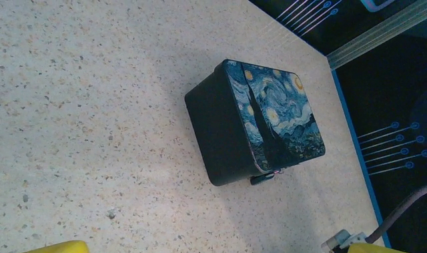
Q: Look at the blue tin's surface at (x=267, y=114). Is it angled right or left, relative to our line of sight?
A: Right.
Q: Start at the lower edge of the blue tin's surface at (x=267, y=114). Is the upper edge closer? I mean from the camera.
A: No.
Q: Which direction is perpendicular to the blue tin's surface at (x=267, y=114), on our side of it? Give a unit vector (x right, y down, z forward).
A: [0.65, -0.37, -0.66]
